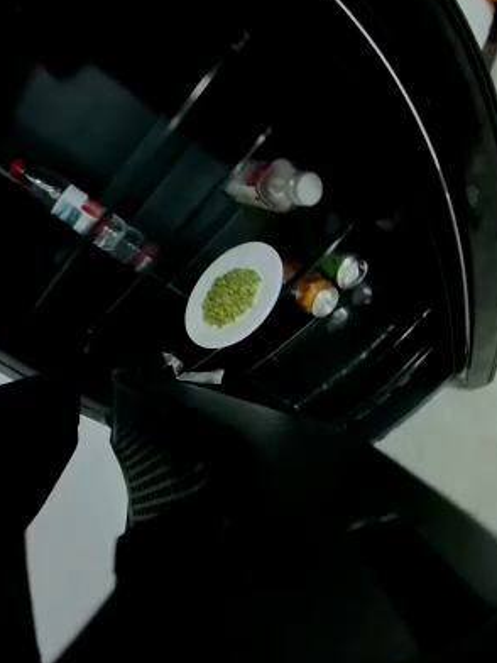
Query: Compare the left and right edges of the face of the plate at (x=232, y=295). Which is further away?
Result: left
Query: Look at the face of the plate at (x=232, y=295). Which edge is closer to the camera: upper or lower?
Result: lower
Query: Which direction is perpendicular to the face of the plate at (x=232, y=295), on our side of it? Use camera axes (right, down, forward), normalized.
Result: x=-0.54, y=-0.40, z=-0.74
